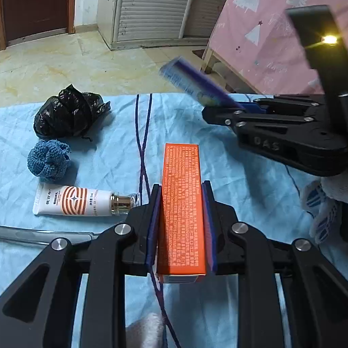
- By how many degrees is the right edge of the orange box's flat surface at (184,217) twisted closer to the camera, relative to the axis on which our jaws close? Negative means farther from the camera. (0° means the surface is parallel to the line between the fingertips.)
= -1
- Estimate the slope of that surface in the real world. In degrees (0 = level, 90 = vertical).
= 13°
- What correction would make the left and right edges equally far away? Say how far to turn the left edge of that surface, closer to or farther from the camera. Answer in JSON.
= {"turn": "farther", "degrees": 3}
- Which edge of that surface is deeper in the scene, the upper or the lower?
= the upper edge
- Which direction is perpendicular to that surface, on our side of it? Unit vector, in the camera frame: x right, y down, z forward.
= x=0.01, y=-0.60, z=-0.80
